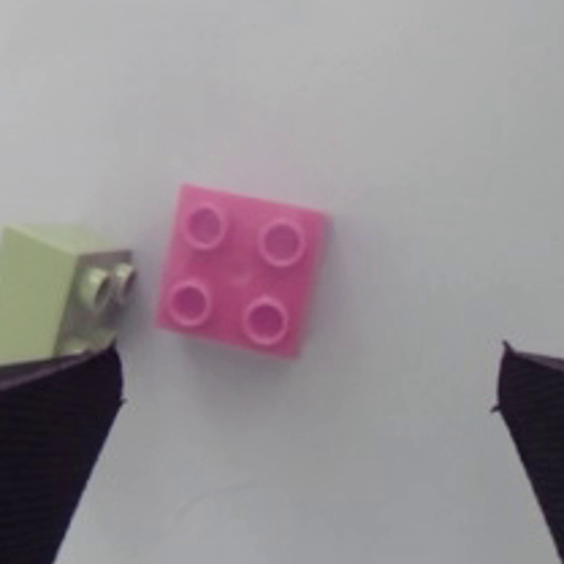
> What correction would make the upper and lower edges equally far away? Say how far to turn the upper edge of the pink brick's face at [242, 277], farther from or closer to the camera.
Turn it 5° farther from the camera.
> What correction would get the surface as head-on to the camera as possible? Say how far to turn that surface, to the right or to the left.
Turn it 10° right.
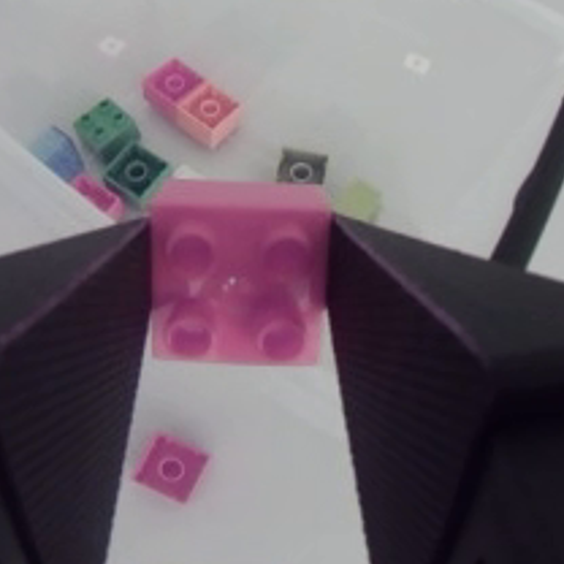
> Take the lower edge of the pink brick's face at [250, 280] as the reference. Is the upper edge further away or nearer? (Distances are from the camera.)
Nearer.
